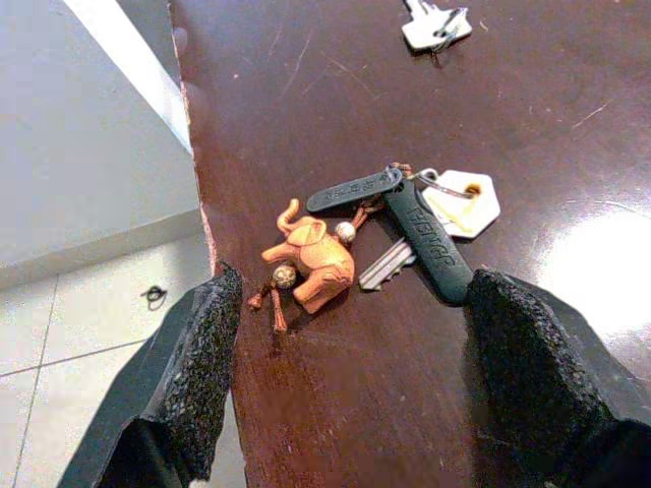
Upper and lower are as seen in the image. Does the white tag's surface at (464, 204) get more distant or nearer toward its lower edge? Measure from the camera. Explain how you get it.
Normal (right, down, forward): (-0.26, -0.46, -0.85)
Result: Nearer.
